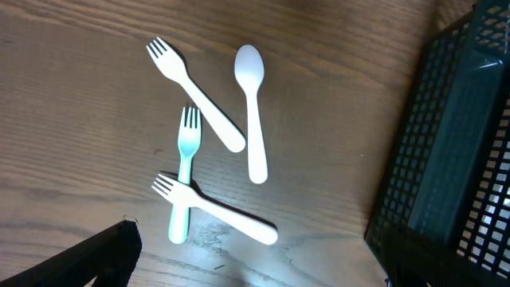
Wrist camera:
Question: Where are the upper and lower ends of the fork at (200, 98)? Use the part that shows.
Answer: (151, 41) and (243, 149)

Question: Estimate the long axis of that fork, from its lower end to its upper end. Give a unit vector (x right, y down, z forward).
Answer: [-0.65, -0.76, -0.08]

